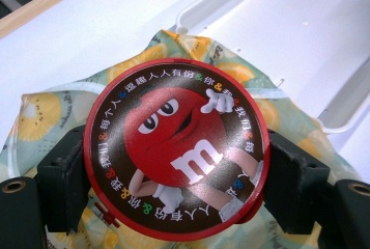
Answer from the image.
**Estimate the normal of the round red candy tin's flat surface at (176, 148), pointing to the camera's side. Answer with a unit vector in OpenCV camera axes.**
(0.14, -0.19, -0.97)

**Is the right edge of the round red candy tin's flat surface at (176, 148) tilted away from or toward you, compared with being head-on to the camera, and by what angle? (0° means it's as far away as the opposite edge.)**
6° away from me

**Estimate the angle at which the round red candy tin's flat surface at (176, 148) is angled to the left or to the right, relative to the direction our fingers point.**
1° to the left

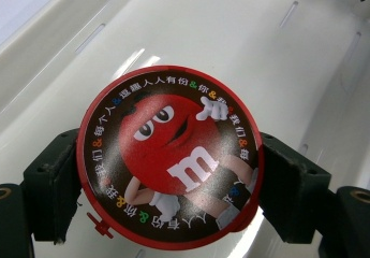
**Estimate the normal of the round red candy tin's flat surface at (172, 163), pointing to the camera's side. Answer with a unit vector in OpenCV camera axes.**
(0.23, -0.31, -0.92)

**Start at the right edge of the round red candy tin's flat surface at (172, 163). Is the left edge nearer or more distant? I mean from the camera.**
nearer

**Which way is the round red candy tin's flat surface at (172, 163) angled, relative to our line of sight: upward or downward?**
upward

